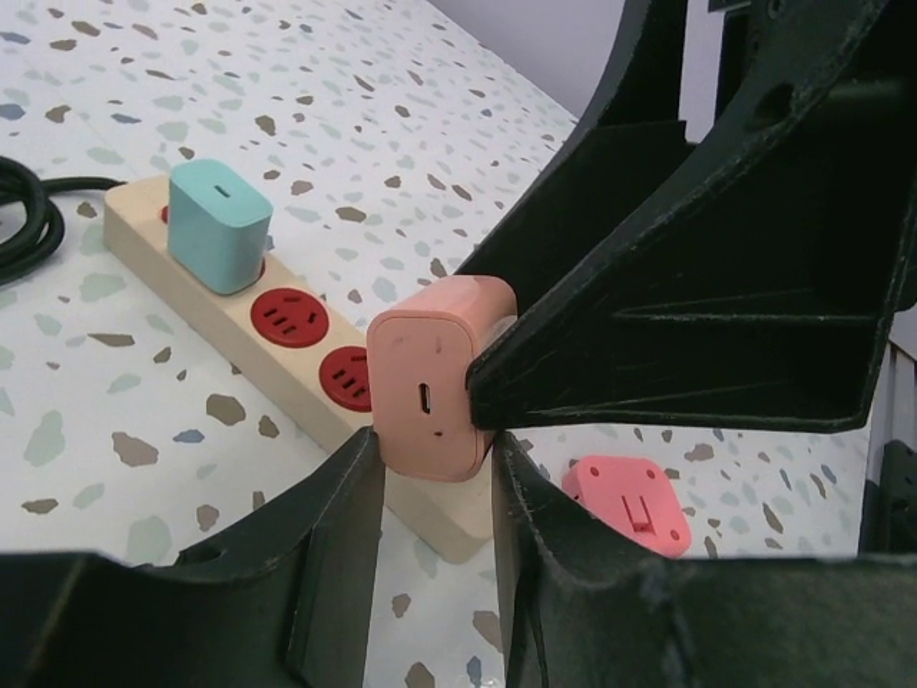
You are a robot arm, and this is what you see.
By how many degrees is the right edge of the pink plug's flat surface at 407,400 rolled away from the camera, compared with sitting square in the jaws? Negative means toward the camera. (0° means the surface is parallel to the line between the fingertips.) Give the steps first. Normal (right, down, forward): [-0.27, 0.27, -0.92]
Line between the fingertips: [1.00, 0.00, 0.00]
Result: -16
